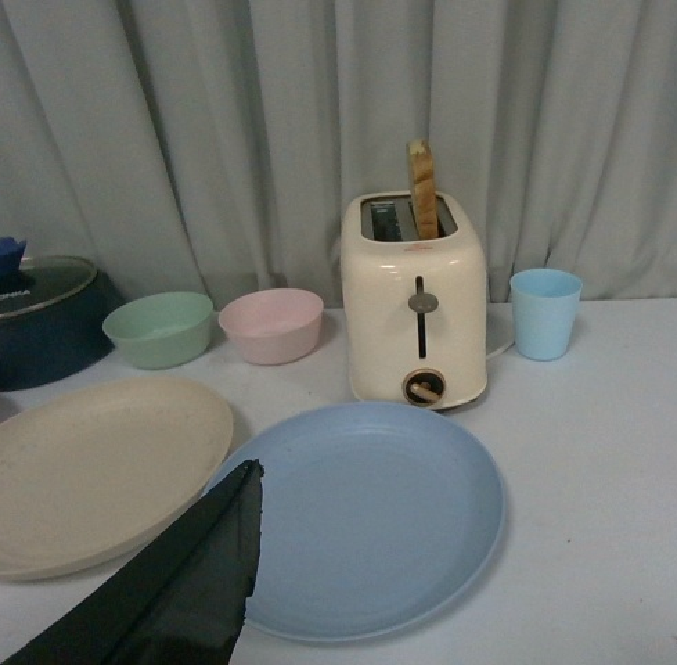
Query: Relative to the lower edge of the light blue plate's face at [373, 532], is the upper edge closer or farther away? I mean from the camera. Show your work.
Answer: Normal (right, down, forward): [-0.11, -0.86, -0.50]
Result: farther away
